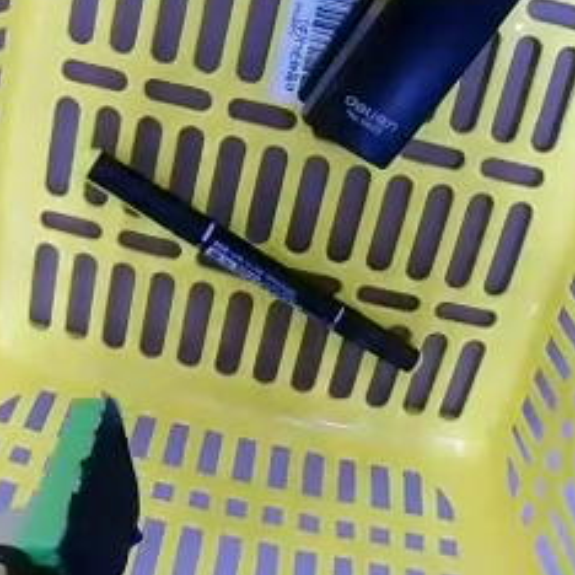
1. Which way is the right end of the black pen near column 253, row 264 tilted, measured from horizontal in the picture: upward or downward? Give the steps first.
Ends: right column 416, row 363; left column 93, row 162
Result: downward
